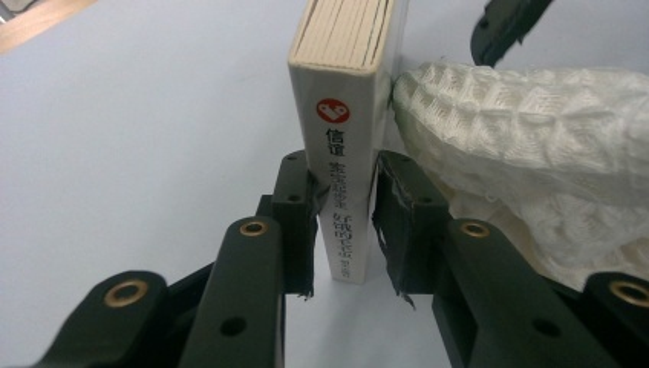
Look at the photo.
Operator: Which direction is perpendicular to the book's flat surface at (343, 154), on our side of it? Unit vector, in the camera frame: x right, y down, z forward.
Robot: x=-0.16, y=0.77, z=-0.62
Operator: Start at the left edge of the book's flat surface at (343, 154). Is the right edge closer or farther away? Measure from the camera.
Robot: closer
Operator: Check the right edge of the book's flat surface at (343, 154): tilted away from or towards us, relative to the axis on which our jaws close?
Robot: towards
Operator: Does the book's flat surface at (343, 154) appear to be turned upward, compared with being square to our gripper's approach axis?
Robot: no
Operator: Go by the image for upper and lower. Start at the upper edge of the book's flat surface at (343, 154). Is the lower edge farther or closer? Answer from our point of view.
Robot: farther
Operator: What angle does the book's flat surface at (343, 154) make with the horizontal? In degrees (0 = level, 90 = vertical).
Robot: 82°
